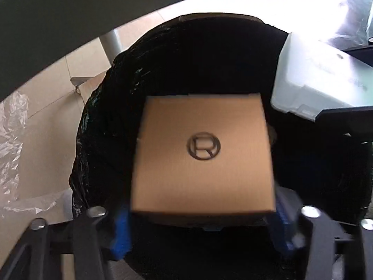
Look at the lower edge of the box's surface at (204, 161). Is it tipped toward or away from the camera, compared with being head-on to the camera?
toward the camera

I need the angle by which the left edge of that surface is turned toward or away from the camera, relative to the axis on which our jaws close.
away from the camera by 2 degrees

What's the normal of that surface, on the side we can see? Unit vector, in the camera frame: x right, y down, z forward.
(-0.08, -0.44, -0.90)

